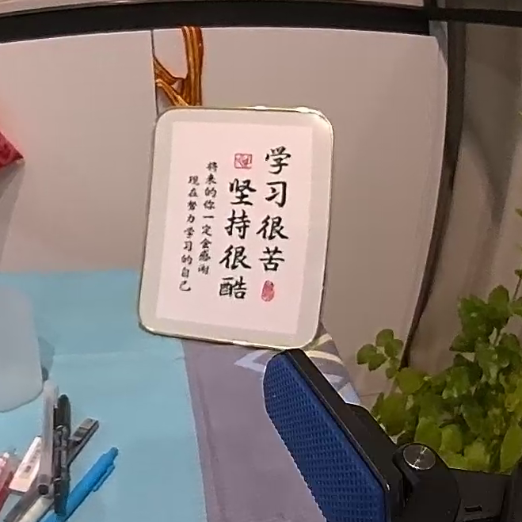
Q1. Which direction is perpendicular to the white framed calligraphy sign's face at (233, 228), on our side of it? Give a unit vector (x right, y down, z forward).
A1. [-0.04, 0.01, -1.00]

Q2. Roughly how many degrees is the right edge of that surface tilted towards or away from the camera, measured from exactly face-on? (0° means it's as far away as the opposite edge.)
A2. 6 degrees towards.

